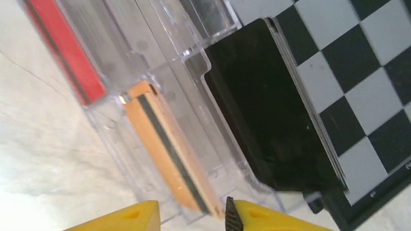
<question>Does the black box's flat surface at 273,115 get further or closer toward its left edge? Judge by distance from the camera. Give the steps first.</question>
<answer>Normal (right, down, forward): x=-0.50, y=0.40, z=-0.77
Result: further</answer>
